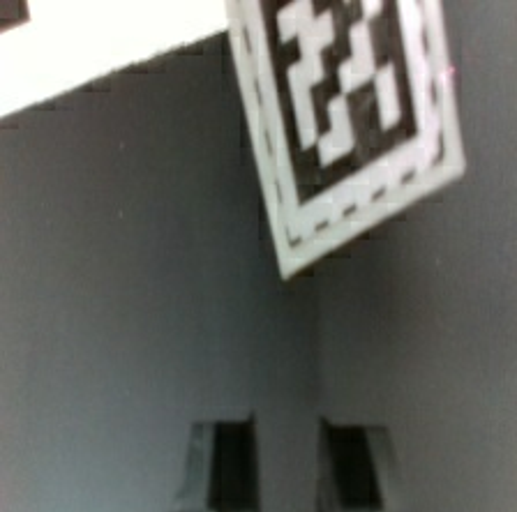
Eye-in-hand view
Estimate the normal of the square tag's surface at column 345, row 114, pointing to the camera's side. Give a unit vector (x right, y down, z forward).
x=0.01, y=0.32, z=-0.95

